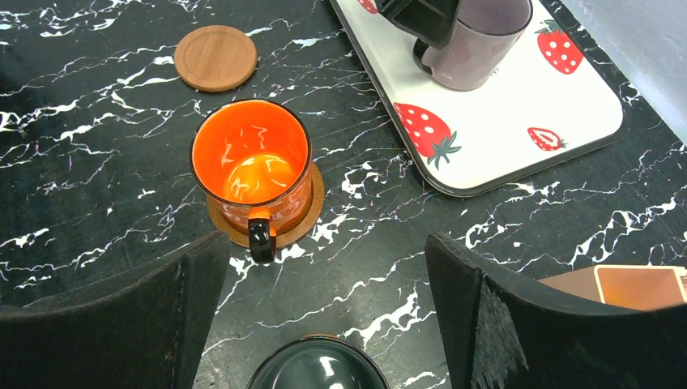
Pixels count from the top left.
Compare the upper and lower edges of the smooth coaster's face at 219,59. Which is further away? the upper edge
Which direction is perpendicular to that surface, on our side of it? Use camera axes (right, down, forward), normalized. x=0.06, y=-0.37, z=-0.93
